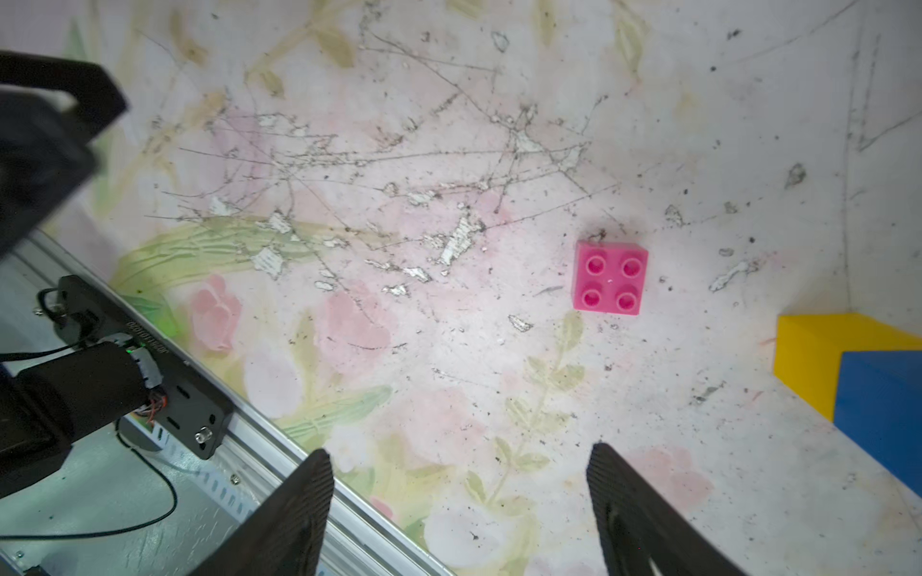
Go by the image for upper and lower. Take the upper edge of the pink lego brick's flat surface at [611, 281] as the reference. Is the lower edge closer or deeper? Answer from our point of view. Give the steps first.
Normal (right, down, forward): [-0.23, 0.26, -0.94]
Result: deeper
